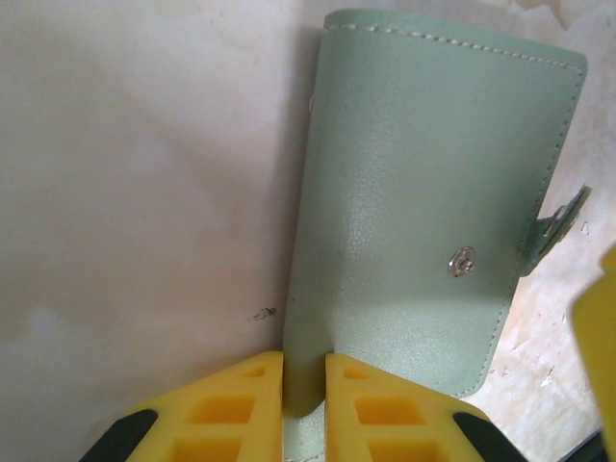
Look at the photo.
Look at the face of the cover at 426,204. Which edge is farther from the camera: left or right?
Right.
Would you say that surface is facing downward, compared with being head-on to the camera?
Yes.
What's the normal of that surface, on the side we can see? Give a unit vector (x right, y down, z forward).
x=0.43, y=0.34, z=-0.83
